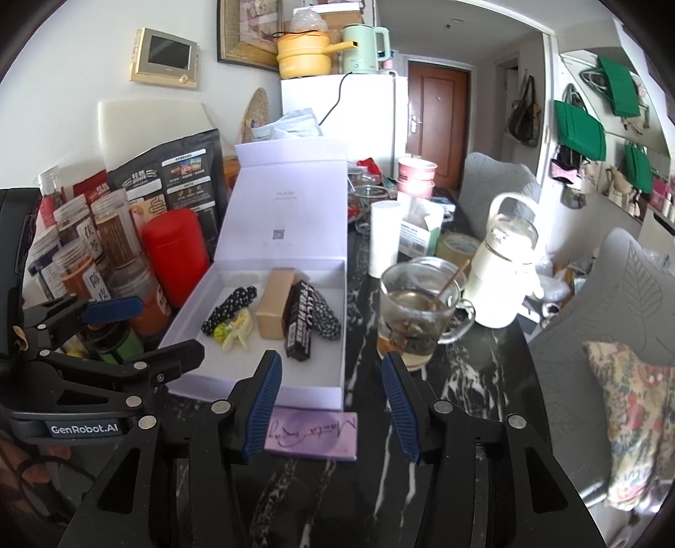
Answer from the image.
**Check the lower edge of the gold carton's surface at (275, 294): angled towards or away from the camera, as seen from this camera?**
Towards

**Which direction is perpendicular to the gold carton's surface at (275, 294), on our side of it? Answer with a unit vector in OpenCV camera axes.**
(0.00, -0.82, -0.57)

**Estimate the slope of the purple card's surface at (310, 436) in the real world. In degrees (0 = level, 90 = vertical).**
1 deg

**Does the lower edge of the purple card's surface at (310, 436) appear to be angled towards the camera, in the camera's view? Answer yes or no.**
Yes

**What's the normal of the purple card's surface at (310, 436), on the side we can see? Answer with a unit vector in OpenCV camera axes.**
(-0.02, -0.82, -0.57)

